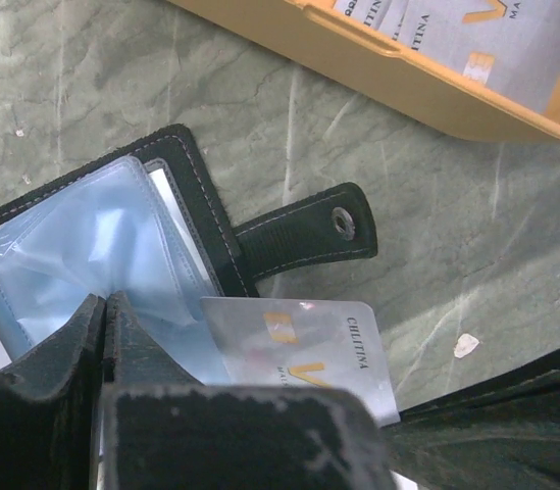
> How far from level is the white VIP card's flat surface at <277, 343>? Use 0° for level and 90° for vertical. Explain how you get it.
Normal (right, down, forward): x=-0.45, y=0.43, z=-0.78
Up: x=0.36, y=0.23, z=-0.90
Result: 50 deg
